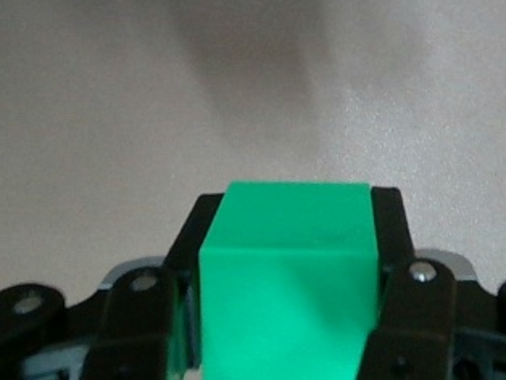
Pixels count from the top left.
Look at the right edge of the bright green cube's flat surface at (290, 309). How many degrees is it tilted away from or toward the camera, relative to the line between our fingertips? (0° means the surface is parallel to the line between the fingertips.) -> 0 degrees.
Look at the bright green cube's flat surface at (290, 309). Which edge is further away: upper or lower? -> Lower.
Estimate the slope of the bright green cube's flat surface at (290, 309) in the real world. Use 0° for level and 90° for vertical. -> 3 degrees.
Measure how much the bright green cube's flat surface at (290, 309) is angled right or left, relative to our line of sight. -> Left by 4 degrees.
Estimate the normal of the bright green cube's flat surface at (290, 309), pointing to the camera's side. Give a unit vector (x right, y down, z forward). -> x=-0.13, y=0.32, z=-0.94
